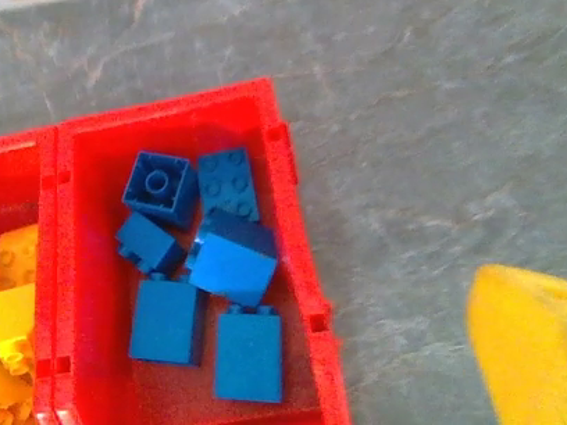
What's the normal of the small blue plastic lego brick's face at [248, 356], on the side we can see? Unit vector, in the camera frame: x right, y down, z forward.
x=-0.08, y=-0.31, z=-0.95
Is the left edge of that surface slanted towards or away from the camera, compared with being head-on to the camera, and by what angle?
8° away
